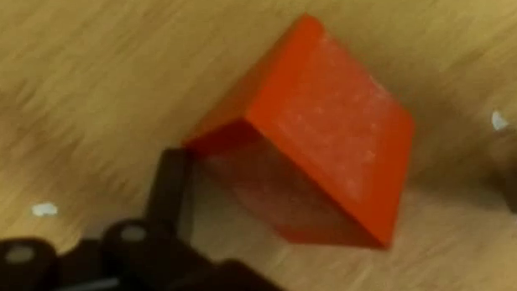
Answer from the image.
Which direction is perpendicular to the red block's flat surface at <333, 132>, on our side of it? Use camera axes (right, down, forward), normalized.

x=0.56, y=-0.41, z=-0.72

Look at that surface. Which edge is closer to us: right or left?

left

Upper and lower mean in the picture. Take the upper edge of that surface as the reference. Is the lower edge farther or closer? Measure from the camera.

closer

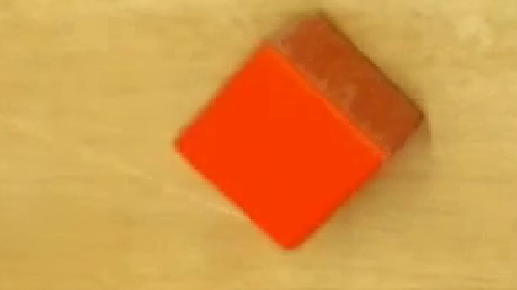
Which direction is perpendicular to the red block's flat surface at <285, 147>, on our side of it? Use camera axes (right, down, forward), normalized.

x=-0.38, y=0.36, z=-0.85

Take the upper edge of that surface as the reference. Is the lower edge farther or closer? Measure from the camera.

farther

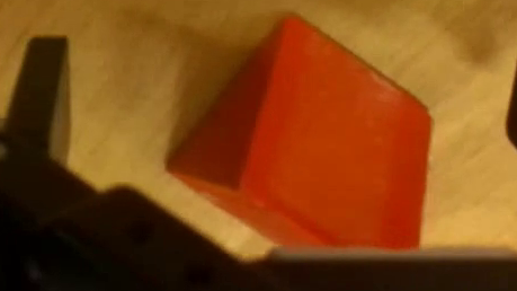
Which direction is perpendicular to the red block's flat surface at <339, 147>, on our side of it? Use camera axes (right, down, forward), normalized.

x=0.57, y=-0.39, z=-0.72

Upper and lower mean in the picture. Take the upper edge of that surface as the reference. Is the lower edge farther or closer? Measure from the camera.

closer

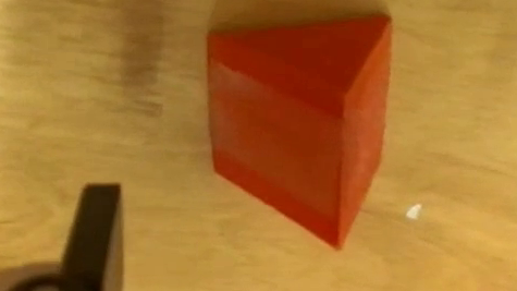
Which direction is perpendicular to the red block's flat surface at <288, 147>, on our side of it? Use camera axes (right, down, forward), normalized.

x=-0.73, y=0.39, z=-0.56

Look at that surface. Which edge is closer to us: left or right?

right

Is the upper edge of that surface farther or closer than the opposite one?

closer

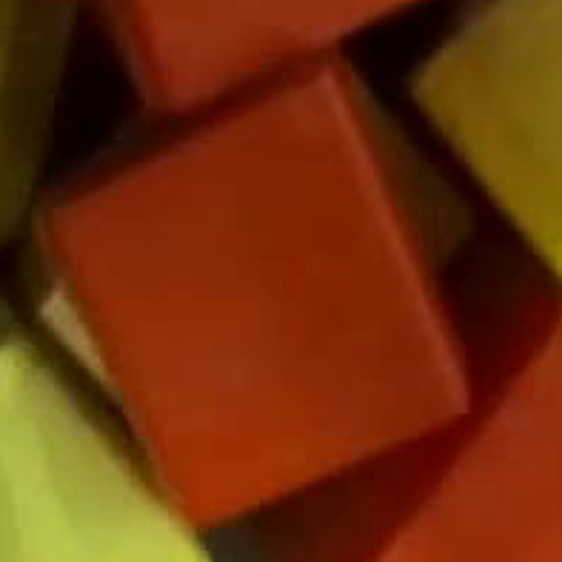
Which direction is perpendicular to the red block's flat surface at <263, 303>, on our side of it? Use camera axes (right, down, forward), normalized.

x=0.04, y=0.26, z=-0.97

